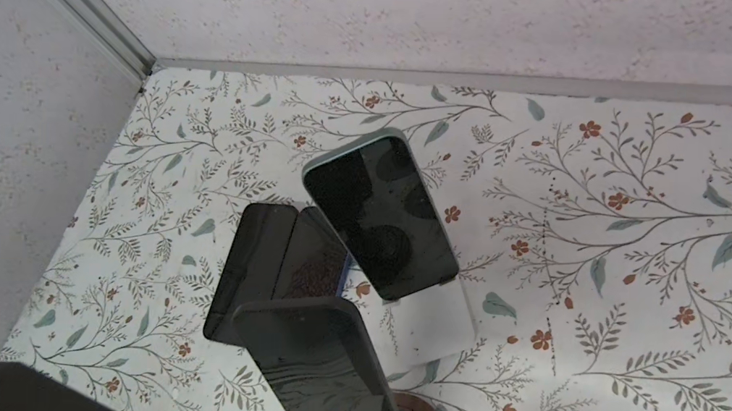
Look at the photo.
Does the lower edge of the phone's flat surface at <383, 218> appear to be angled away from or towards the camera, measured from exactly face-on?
Away.

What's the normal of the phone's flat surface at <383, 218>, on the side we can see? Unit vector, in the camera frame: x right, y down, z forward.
(0.10, 0.67, -0.73)

